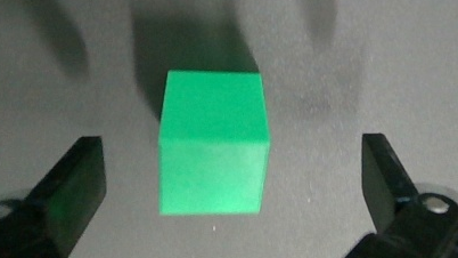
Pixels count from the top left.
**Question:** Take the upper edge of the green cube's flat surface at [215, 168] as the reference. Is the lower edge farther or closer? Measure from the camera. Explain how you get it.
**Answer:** Normal (right, down, forward): [0.04, 0.67, -0.75]
Result: Farther.

